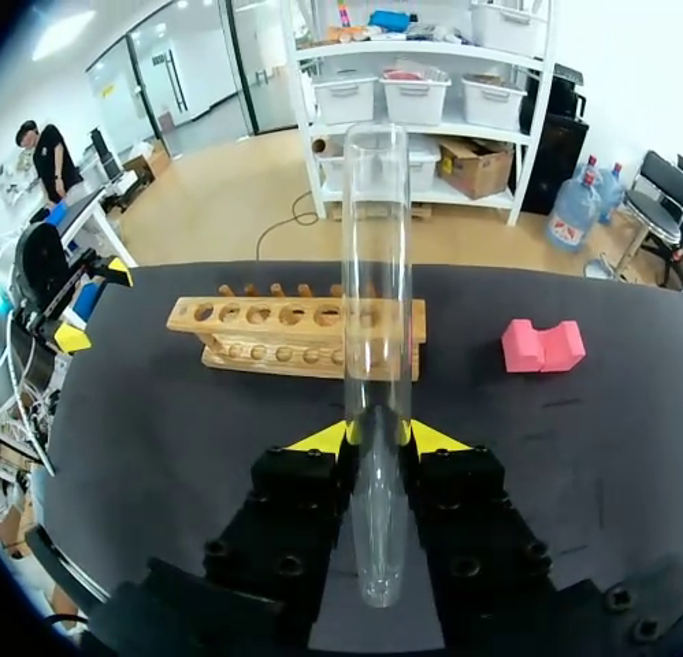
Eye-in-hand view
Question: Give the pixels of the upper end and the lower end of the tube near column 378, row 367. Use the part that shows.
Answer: column 379, row 123 and column 382, row 607

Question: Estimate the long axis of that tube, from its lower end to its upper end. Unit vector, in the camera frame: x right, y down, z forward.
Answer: (0.00, -1.00, 0.03)

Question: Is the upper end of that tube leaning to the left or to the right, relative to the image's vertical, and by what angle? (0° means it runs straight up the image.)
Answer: 0 degrees.

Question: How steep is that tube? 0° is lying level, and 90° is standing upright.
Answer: 30 degrees.

